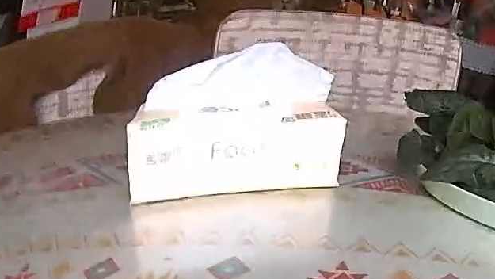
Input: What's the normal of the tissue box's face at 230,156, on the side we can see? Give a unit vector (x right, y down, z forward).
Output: (0.11, 0.24, -0.96)
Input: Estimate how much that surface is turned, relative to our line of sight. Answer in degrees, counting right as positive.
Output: 5
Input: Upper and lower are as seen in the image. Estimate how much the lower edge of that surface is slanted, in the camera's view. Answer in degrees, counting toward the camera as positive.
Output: -16
